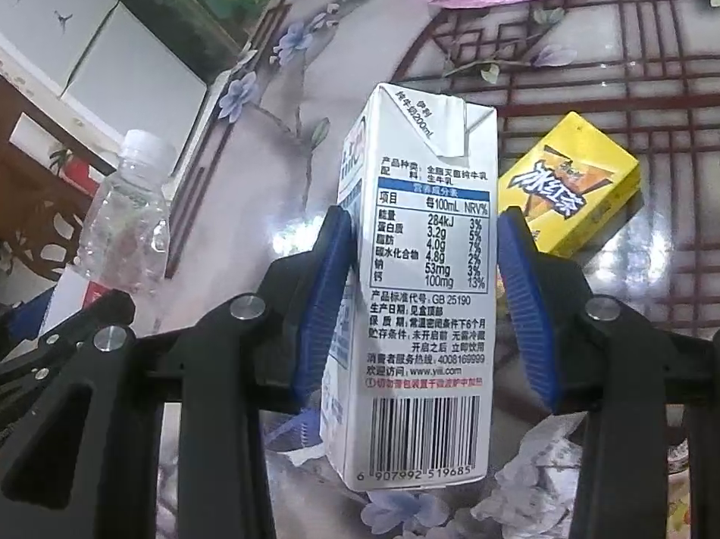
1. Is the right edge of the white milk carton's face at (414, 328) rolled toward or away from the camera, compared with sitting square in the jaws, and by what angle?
Away from the camera by 18 degrees.
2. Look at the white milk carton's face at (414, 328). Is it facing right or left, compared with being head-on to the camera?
Right.
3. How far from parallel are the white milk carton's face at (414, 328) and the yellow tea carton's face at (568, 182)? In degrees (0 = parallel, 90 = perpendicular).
45 degrees.
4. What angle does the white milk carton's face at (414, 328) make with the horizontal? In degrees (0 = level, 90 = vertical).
44 degrees.
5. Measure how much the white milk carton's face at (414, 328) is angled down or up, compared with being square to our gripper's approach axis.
Up by 38 degrees.
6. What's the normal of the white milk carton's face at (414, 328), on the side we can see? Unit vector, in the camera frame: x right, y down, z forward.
(0.19, -0.05, -0.98)
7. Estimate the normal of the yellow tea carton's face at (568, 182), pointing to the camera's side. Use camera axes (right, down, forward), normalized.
(-0.52, -0.28, -0.81)
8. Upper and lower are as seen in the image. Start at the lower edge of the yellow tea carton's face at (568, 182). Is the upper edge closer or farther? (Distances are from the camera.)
Farther.
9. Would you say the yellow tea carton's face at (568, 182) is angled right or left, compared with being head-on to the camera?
Left.
